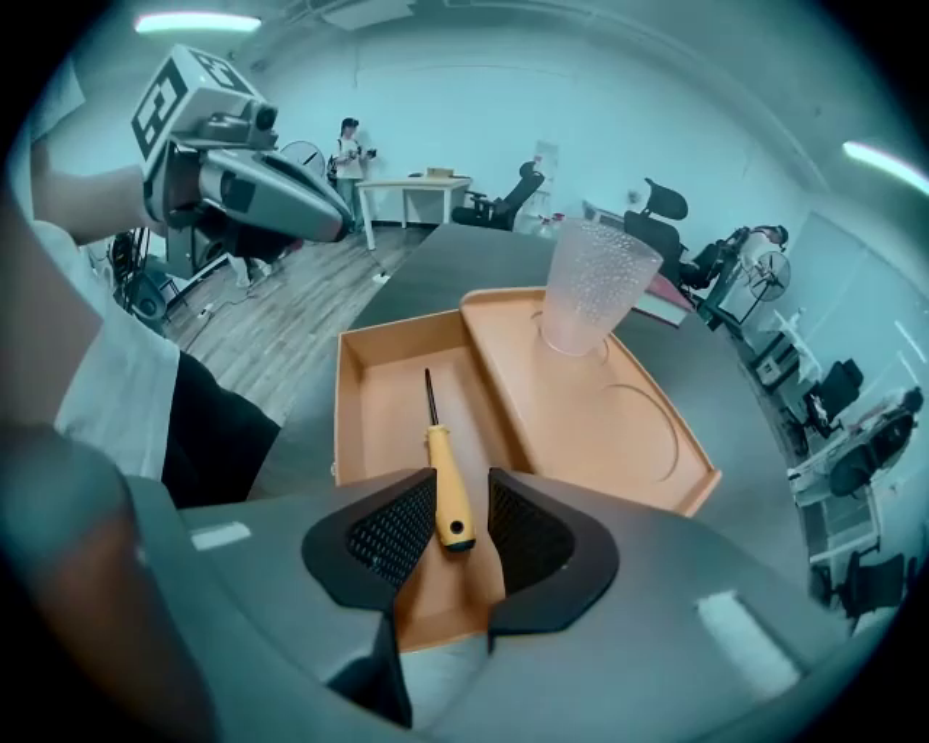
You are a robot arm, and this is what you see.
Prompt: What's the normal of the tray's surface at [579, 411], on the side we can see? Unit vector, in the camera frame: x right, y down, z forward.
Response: (0.07, -0.62, -0.78)

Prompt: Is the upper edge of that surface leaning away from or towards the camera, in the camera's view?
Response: Away from the camera.

